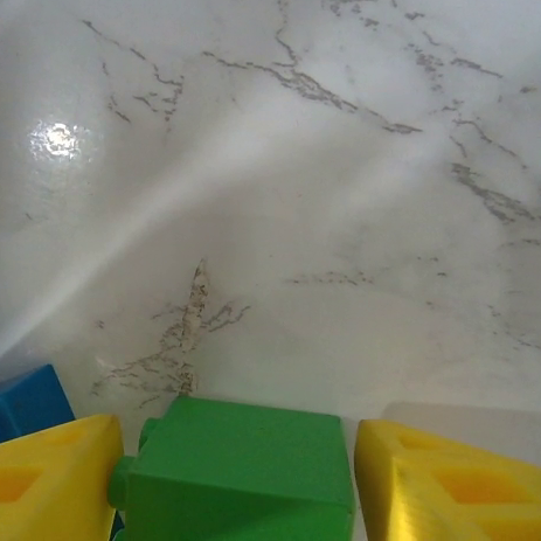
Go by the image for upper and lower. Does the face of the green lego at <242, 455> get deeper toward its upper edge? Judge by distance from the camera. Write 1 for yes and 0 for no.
1
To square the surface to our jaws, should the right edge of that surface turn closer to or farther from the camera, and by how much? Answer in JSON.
{"turn": "closer", "degrees": 4}
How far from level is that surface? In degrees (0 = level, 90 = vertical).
89°.
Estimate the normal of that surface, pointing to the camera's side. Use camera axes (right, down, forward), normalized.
(0.08, -0.98, -0.17)
